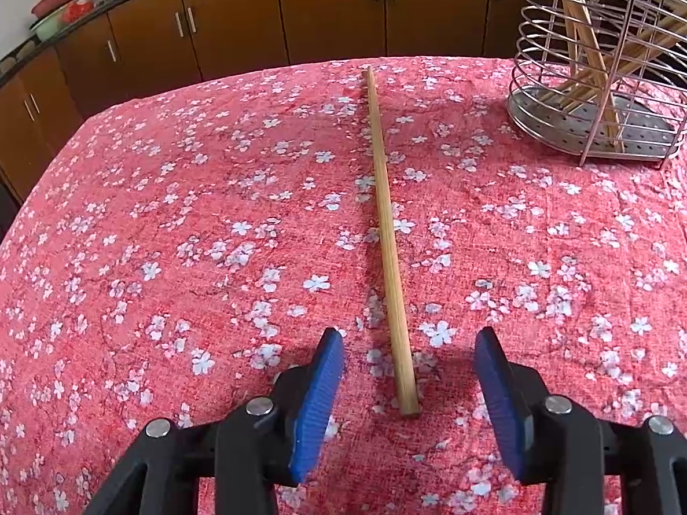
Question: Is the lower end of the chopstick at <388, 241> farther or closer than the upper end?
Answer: closer

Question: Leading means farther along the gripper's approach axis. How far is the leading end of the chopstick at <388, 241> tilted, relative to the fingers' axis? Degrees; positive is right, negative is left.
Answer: -9

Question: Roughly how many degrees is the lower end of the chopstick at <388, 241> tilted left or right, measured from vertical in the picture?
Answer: right by 6 degrees

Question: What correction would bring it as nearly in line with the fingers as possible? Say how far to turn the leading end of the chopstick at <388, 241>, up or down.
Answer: turn it down by 36 degrees

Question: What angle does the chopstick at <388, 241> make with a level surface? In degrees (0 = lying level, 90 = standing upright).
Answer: 0 degrees

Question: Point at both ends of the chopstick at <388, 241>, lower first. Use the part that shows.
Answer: <409, 416> and <370, 66>

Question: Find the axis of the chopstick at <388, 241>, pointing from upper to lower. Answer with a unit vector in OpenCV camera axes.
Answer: x=0.01, y=0.79, z=-0.61

